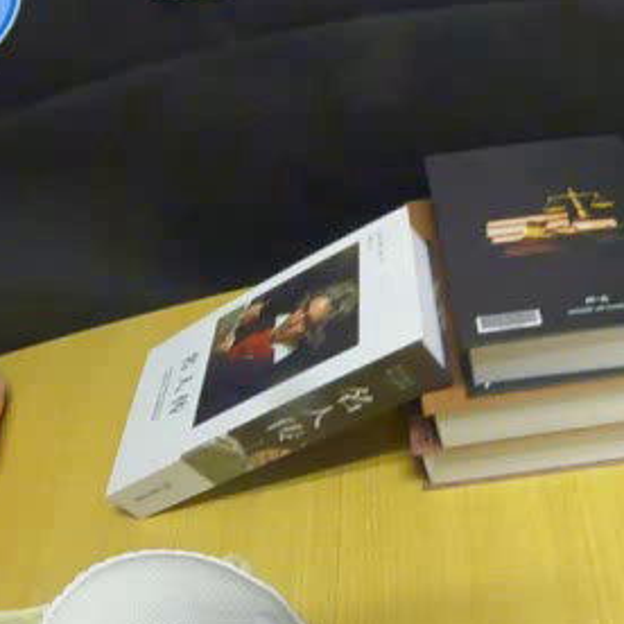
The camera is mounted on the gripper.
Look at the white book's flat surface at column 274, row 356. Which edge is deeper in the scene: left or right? Left.
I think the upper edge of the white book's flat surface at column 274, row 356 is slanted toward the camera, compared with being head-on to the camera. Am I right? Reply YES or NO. NO
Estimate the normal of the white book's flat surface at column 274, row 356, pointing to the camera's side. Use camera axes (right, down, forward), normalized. [-0.60, -0.65, -0.46]
